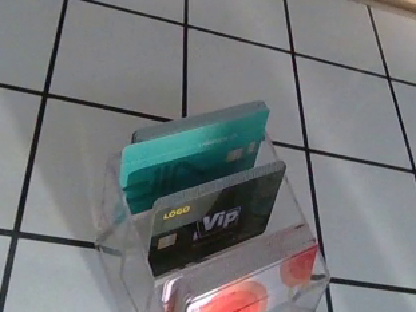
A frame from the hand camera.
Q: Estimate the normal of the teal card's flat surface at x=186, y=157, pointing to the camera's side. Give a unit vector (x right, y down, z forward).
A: (0.56, 0.56, -0.61)
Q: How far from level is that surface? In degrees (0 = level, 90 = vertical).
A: 66 deg
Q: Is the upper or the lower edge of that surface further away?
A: Lower
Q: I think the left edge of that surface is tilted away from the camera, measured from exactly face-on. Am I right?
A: No
